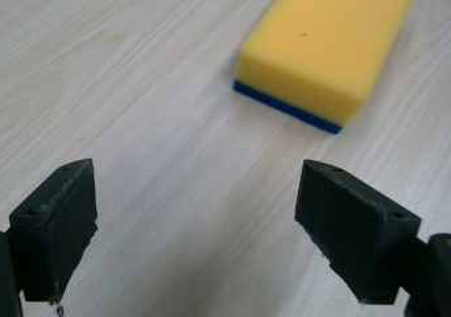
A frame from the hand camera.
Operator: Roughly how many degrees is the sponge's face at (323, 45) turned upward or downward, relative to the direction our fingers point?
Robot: 43 degrees up.
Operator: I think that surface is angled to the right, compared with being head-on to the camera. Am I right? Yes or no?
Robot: Yes.
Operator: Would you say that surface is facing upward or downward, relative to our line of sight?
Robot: Up.
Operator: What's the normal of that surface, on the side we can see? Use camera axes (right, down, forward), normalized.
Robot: [0.10, -0.42, -0.90]
